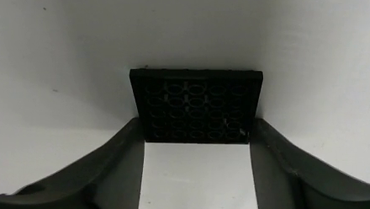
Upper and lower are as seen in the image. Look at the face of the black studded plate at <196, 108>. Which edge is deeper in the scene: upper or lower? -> lower
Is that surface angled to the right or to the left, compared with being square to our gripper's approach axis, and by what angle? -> 2° left
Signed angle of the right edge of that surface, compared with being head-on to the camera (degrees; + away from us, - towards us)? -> -3
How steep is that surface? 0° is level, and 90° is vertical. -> 1°
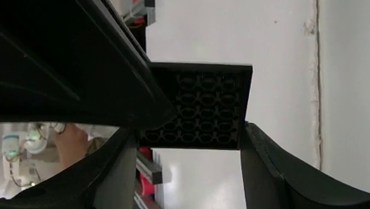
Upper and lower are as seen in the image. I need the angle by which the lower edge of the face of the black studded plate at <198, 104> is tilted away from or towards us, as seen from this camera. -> 40° away
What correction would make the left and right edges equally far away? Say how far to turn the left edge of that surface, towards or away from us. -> turn it 2° towards us
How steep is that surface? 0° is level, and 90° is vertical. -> 68°
